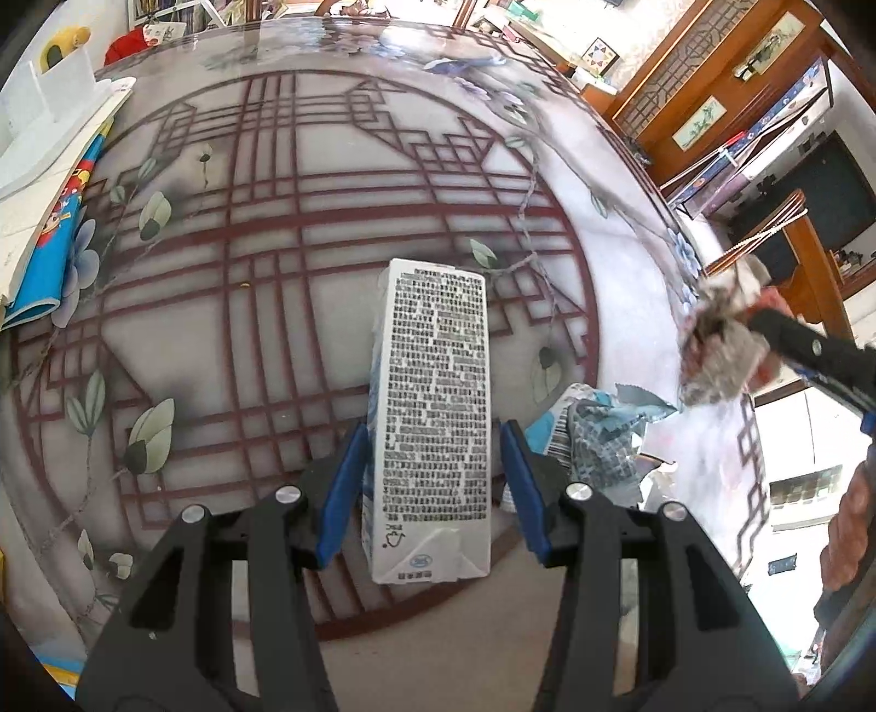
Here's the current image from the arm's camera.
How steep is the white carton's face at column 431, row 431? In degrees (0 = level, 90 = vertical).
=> 5°
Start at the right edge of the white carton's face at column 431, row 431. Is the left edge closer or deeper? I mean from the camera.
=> closer
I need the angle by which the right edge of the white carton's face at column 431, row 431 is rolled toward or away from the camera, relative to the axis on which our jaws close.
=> away from the camera by 11°
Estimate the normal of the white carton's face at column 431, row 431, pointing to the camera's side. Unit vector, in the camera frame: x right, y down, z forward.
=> (0.21, -0.34, -0.92)
